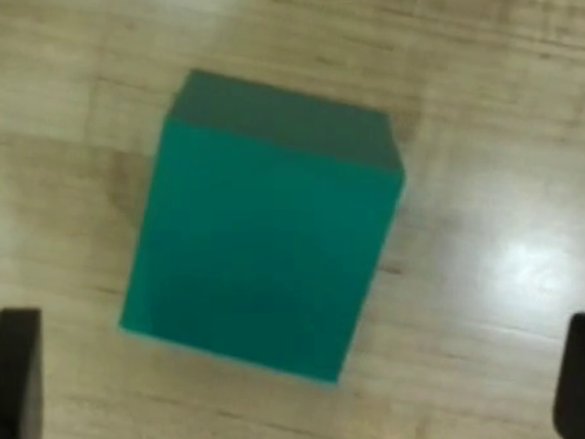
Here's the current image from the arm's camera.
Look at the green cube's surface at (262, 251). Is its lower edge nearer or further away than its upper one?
further away

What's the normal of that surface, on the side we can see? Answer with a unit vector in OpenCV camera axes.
[0.00, 0.34, -0.94]

